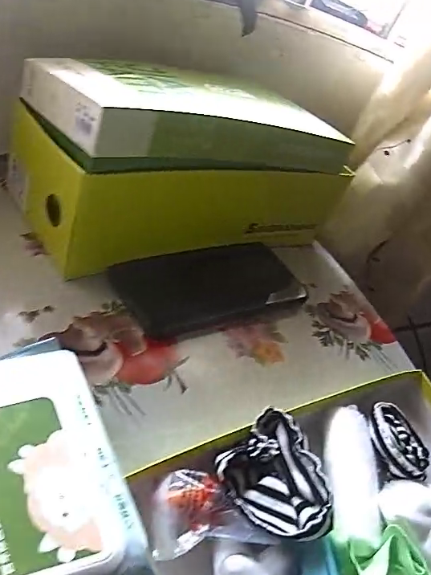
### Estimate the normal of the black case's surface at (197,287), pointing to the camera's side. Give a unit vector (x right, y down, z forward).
[0.33, -0.69, -0.64]

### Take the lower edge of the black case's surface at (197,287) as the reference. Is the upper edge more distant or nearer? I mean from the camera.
More distant

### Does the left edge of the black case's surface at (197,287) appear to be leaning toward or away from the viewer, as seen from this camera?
Toward

